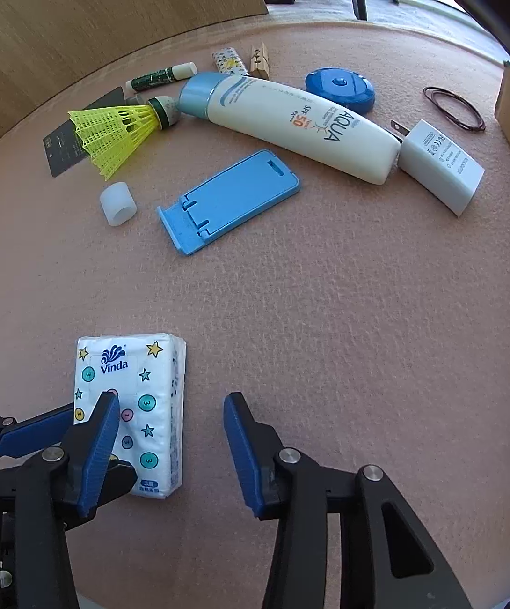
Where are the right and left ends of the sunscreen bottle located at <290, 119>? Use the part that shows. <394, 169> and <178, 90>
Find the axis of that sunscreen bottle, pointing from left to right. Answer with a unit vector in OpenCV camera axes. (0.79, 0.57, -0.23)
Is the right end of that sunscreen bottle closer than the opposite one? Yes.
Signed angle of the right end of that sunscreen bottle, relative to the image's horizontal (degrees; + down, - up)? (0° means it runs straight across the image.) 20
